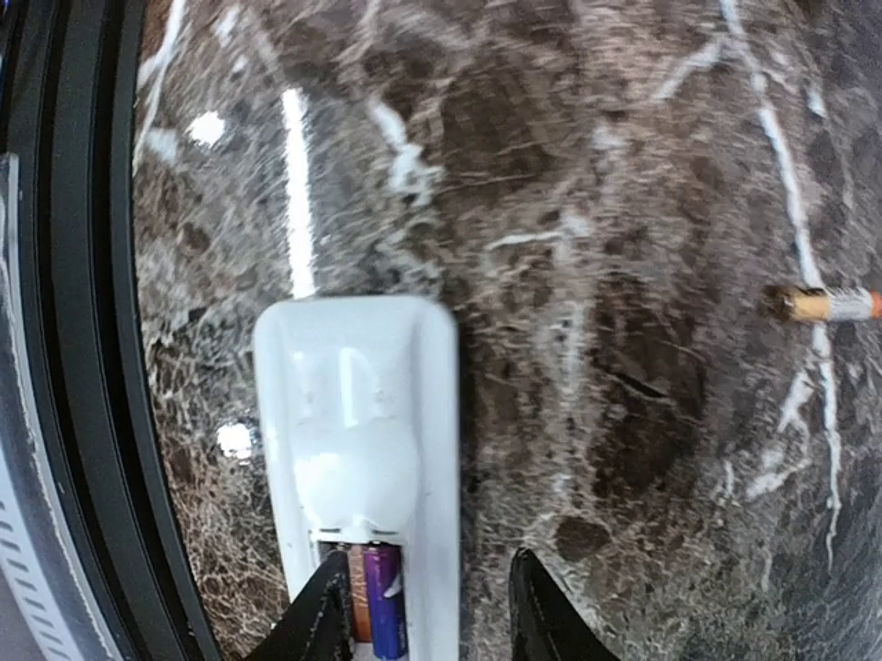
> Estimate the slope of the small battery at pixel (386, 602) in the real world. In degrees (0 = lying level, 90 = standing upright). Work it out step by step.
Ends: lower (392, 660); upper (381, 545)
Axis, upper to lower (right, down, forward): (0.03, 0.99, 0.13)
Up: (-0.02, 0.12, -0.99)
Result: 0 deg
